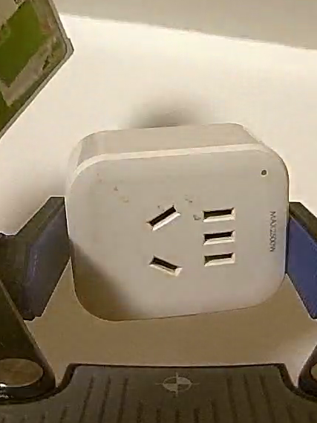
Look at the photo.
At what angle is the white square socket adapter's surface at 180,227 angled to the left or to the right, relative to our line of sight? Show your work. Normal (right, down, forward): (0.04, 0.37, -0.93)
Result: 5 deg right
